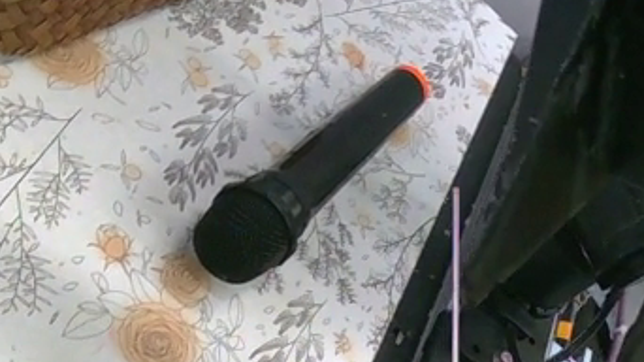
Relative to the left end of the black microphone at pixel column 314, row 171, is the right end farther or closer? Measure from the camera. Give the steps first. Ends: right column 420, row 70; left column 209, row 271
Axis, left to right (right, down, forward): x=0.45, y=-0.44, z=0.78
Result: farther
